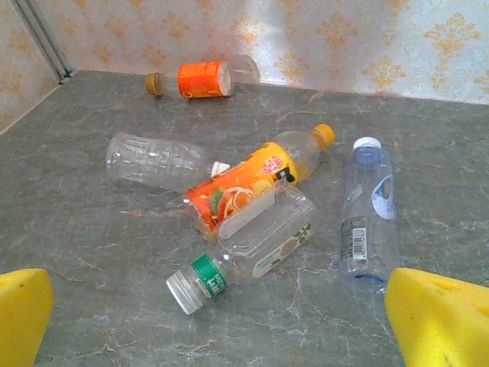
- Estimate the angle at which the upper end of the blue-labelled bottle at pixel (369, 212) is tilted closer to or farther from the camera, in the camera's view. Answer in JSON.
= {"direction": "farther", "degrees": 40}
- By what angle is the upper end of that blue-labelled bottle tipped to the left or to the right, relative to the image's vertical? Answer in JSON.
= {"direction": "right", "degrees": 1}
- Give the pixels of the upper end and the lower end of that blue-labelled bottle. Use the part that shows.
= (370, 137) and (368, 291)
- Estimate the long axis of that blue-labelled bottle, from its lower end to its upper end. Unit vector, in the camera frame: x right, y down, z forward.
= (0.26, -0.73, 0.63)
